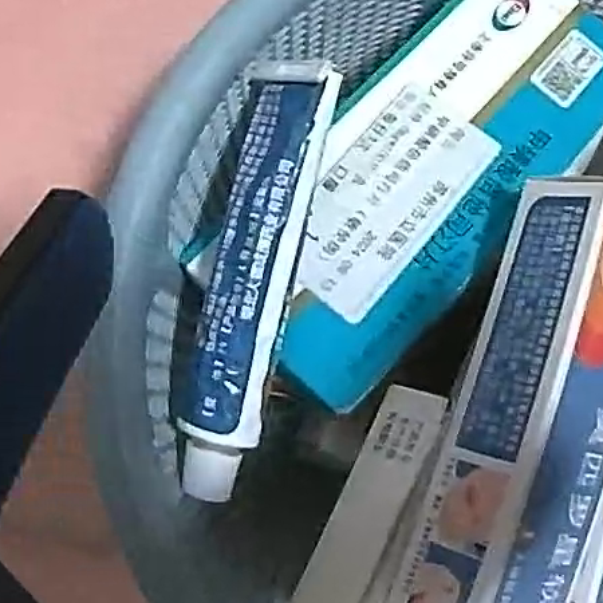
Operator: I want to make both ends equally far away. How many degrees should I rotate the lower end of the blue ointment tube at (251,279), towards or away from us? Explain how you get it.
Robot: Ends: lower (203,500); upper (304,58)
Axis, upper to lower (right, down, forward): [-0.22, 0.98, 0.02]
Result: 0 degrees.
